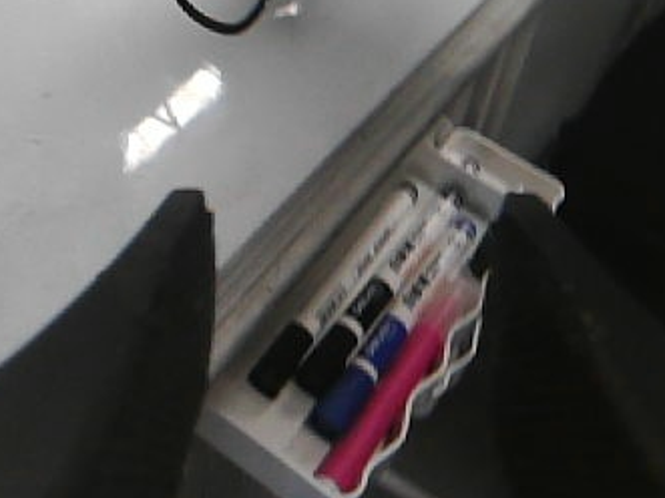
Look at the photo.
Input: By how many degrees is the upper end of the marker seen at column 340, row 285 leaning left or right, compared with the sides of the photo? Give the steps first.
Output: Ends: upper column 417, row 187; lower column 257, row 390
Result: Right by 38°
